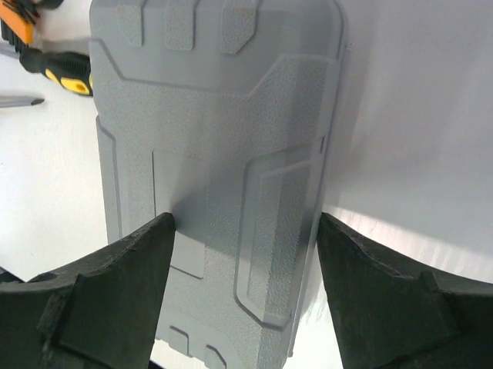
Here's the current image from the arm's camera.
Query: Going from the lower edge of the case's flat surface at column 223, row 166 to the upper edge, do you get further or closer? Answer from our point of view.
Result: Closer.
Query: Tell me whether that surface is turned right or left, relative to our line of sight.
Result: Left.
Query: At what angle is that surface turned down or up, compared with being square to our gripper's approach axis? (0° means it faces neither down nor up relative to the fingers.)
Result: 33 degrees up.
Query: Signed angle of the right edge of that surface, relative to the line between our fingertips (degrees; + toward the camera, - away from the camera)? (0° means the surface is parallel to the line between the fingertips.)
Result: 25
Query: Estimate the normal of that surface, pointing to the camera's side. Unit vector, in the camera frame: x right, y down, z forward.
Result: [-0.42, 0.29, -0.86]
